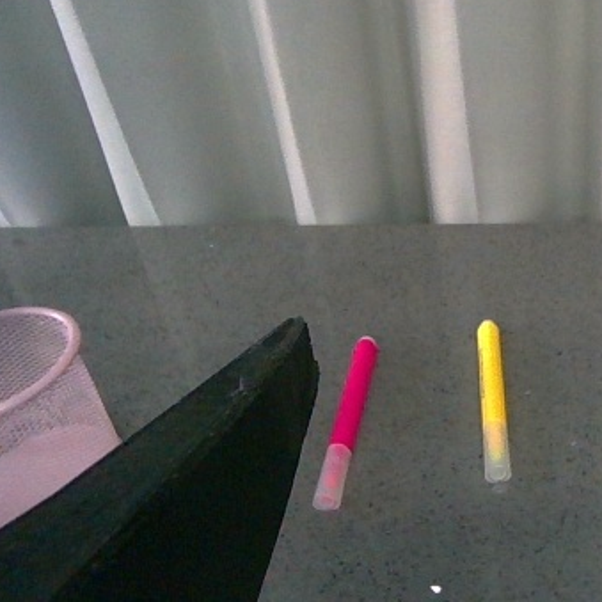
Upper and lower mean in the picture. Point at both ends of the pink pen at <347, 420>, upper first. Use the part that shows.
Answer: <369, 336> and <323, 510>
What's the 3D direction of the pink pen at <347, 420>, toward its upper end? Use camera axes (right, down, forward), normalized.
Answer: x=0.24, y=-0.65, z=0.72
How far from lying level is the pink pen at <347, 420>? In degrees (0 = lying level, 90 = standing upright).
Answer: 3 degrees
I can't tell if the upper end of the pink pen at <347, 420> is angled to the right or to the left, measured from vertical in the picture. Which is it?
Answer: right
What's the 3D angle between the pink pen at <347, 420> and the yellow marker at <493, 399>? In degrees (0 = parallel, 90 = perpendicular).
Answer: 5 degrees
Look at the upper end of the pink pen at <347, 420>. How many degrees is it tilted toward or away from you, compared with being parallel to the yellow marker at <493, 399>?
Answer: 1 degree toward
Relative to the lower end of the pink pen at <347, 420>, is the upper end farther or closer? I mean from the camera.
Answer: farther
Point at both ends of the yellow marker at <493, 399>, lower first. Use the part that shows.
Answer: <498, 482> and <488, 320>
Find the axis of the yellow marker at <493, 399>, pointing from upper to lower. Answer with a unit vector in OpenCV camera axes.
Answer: x=-0.15, y=0.66, z=-0.73
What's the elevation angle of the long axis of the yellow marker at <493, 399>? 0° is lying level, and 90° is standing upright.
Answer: 4 degrees
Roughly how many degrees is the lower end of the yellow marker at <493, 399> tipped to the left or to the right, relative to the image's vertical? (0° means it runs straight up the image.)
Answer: 4 degrees right
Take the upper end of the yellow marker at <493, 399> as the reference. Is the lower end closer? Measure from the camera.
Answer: yes
